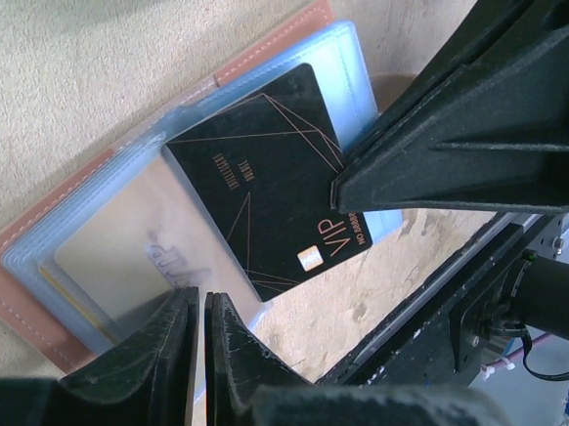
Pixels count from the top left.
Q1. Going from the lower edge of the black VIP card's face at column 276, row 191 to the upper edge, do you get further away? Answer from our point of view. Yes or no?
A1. No

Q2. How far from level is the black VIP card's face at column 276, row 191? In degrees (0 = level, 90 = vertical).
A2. 30°

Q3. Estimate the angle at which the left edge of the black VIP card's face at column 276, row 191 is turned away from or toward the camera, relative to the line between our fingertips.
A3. 9° toward

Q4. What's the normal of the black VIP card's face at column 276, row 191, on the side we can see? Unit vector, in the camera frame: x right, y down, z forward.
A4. (0.28, 0.47, -0.84)

